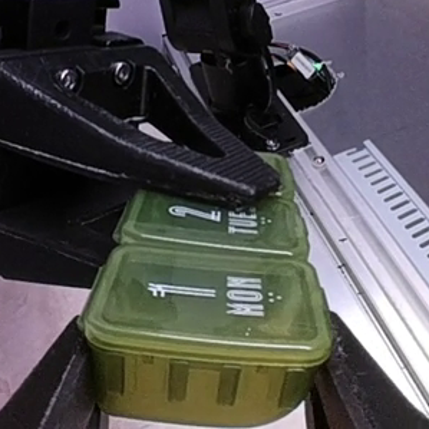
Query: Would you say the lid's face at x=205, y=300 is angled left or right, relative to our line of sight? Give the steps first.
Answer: Normal (right, down, forward): [0.10, -0.85, -0.52]
Result: Right.
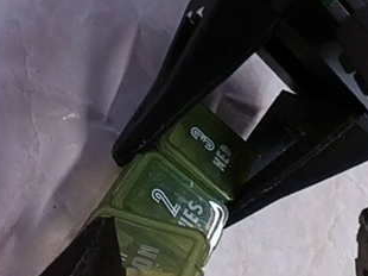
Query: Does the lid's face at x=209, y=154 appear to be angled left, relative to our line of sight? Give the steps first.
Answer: Normal (right, down, forward): [0.51, -0.24, -0.82]
Result: No.
